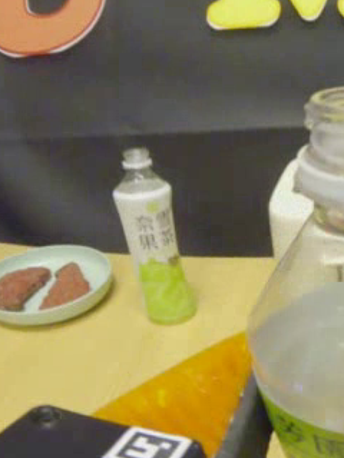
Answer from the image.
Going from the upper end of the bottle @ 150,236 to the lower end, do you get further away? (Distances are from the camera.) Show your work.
Ends: lower 174,322; upper 133,148
Axis, upper to lower (right, down, forward): x=0.16, y=0.94, z=0.28
Result: yes
